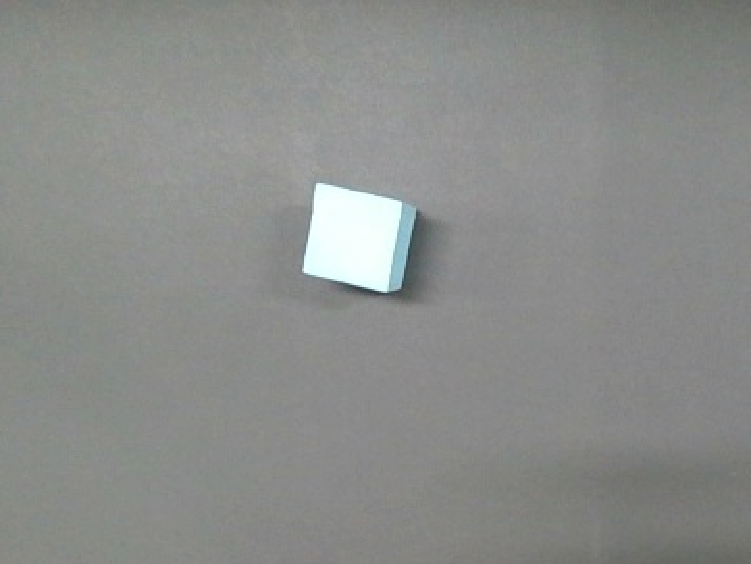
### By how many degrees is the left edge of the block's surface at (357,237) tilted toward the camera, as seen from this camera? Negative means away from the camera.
-12

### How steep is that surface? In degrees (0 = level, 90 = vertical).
0°.

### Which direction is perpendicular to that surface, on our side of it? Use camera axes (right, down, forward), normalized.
x=-0.18, y=0.02, z=-0.98

